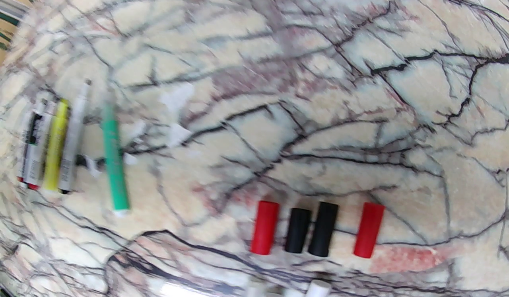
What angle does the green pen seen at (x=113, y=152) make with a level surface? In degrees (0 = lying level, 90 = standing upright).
1°.
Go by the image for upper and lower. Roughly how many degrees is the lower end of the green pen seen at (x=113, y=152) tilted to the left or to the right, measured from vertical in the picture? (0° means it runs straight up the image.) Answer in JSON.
{"direction": "right", "degrees": 8}
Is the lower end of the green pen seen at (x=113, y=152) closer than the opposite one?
Yes.
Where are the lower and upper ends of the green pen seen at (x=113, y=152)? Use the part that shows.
(x=123, y=216) and (x=107, y=88)
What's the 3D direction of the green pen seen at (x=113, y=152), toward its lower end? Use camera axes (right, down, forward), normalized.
x=0.27, y=0.93, z=-0.24
